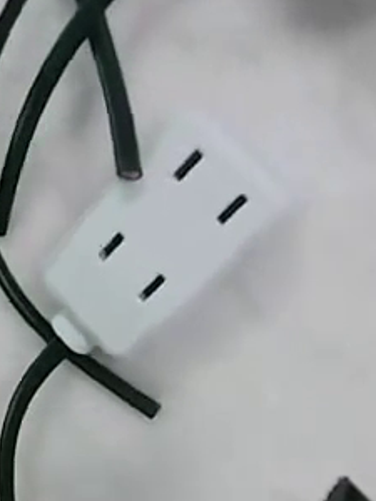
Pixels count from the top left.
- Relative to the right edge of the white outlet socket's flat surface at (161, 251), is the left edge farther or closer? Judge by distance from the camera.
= Farther.
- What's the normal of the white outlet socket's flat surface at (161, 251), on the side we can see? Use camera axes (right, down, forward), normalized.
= (-0.21, 0.09, -0.97)
